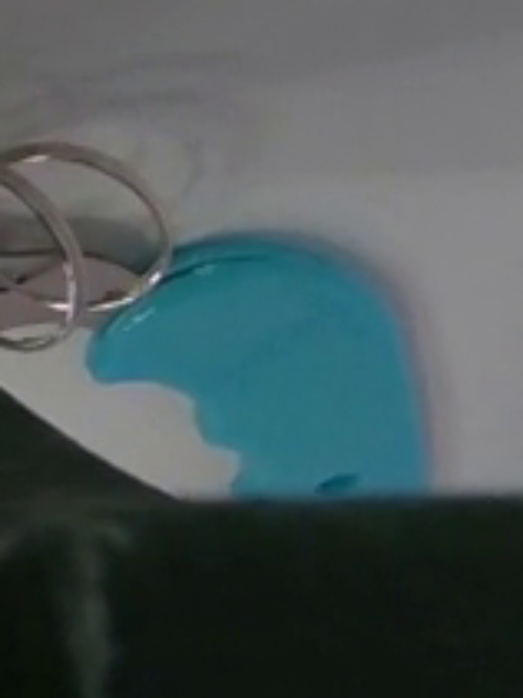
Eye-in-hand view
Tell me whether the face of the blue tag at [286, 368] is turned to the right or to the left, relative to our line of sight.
to the right
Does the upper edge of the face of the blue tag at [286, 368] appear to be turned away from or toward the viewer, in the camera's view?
toward the viewer
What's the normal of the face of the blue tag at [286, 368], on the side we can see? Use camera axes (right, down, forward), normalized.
x=0.32, y=0.76, z=-0.56
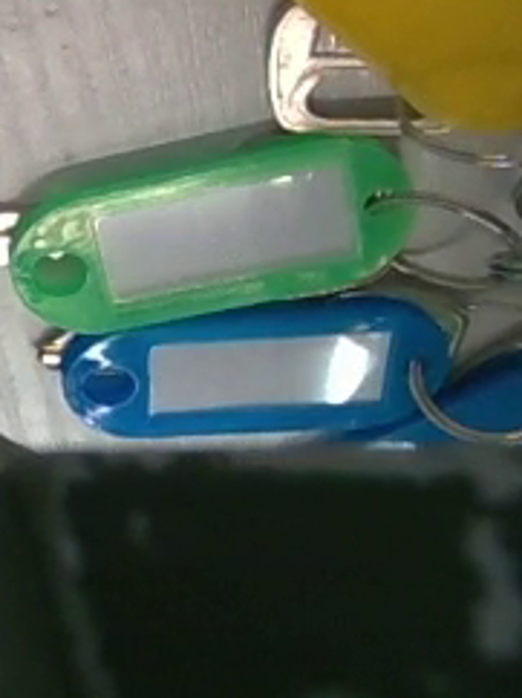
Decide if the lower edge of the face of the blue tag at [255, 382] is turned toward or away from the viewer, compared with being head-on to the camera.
away from the viewer
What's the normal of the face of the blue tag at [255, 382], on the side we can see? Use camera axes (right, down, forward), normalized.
x=0.23, y=0.66, z=-0.72
